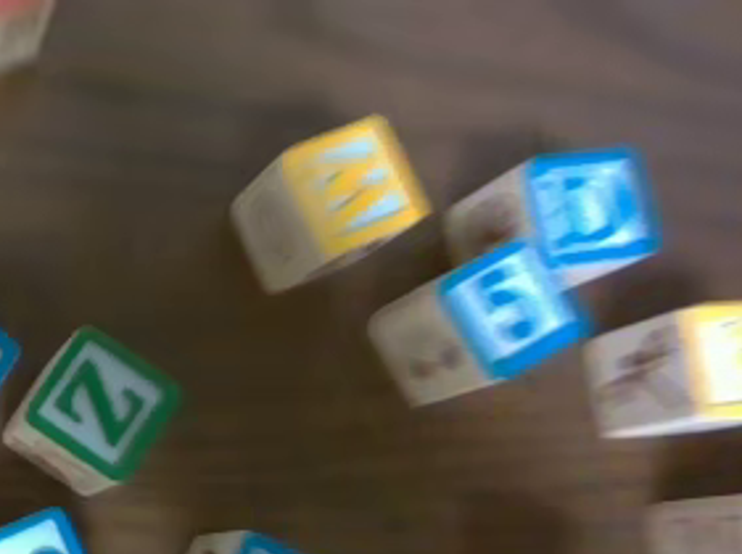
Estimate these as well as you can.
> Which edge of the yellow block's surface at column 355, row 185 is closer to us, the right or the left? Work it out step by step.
Normal (right, down, forward): [0.51, -0.31, -0.80]
Result: left
